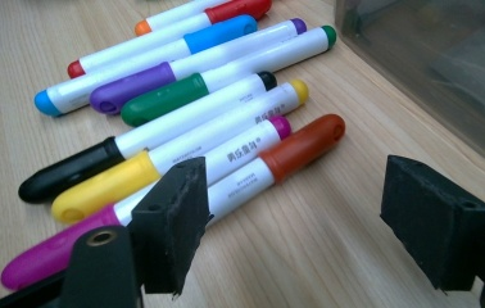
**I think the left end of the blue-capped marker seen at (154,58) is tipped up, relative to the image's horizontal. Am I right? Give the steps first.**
Ends: left (34,104); right (255,19)
Result: no

